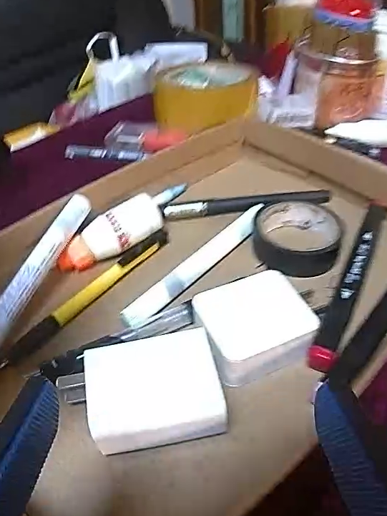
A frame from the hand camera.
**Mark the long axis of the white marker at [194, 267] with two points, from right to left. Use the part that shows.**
[265, 209] and [124, 324]

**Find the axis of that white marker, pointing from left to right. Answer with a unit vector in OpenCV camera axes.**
x=0.65, y=-0.52, z=0.55

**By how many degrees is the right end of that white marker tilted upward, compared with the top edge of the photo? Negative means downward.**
39

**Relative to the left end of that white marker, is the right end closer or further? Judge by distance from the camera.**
further

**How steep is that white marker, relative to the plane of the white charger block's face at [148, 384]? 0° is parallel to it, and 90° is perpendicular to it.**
2 degrees

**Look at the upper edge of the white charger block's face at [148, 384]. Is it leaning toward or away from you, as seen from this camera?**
away from me

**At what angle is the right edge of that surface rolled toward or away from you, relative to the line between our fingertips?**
5 degrees toward me

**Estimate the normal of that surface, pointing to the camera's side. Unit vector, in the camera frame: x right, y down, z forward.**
x=-0.06, y=-0.73, z=-0.68

